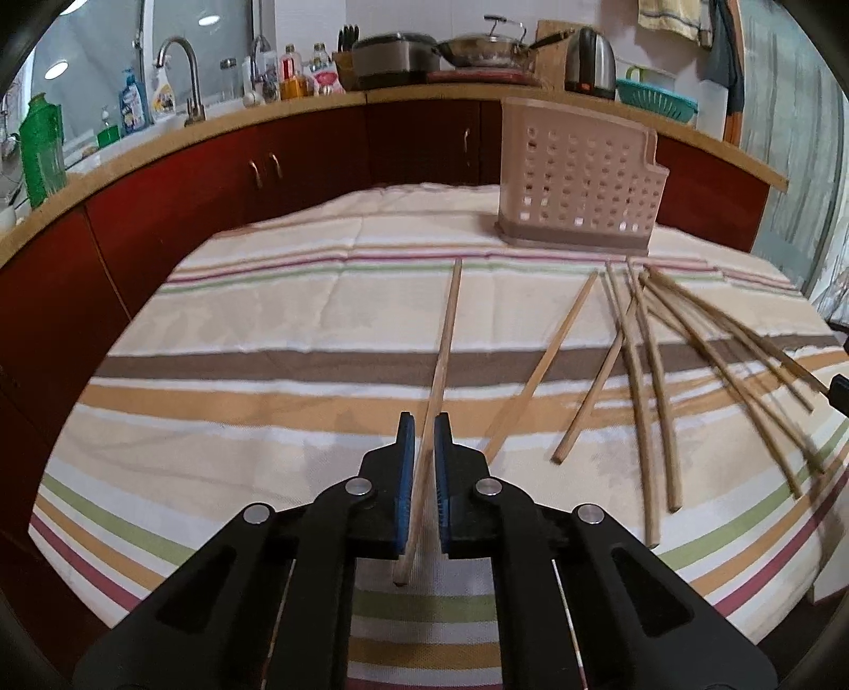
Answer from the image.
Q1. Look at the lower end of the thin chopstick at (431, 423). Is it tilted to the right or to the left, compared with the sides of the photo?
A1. to the left

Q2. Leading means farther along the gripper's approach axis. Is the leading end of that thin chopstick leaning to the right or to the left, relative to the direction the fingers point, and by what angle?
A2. 10° to the right

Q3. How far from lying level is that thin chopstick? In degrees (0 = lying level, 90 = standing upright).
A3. 0°

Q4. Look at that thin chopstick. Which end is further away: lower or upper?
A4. the upper end

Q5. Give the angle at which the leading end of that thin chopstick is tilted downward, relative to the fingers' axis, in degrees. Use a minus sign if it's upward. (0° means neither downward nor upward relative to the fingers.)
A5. -28

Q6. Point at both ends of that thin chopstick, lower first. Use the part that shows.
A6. (402, 585) and (458, 258)

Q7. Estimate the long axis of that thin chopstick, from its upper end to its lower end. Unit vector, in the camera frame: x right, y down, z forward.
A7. x=-0.16, y=0.68, z=-0.72

